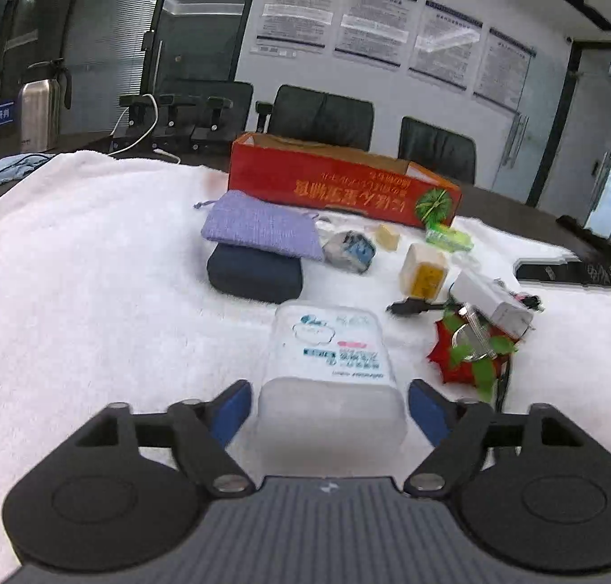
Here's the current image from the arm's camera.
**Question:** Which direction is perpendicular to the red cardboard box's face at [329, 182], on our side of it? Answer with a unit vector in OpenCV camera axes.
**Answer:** x=0.06, y=0.56, z=-0.83

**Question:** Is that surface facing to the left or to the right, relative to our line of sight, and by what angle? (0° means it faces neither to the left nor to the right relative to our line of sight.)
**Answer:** To the right by 7 deg.

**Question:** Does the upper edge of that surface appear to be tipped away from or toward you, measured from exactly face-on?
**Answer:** Toward me.

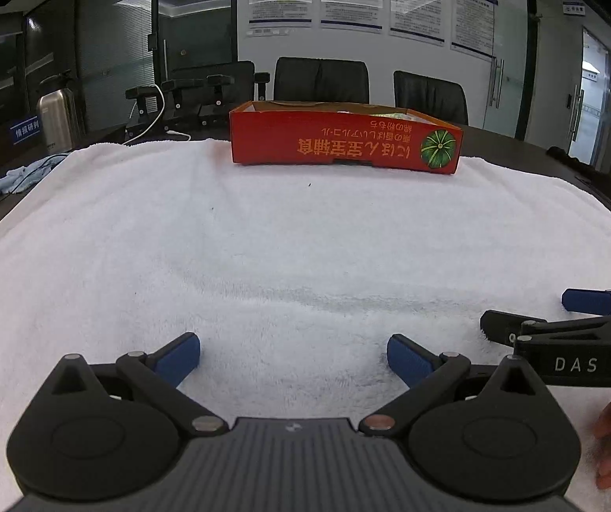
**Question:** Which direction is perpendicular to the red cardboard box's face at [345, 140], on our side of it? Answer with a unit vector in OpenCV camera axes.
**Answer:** x=0.05, y=0.60, z=-0.80

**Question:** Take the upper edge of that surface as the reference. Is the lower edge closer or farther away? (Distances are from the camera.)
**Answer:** Farther away.

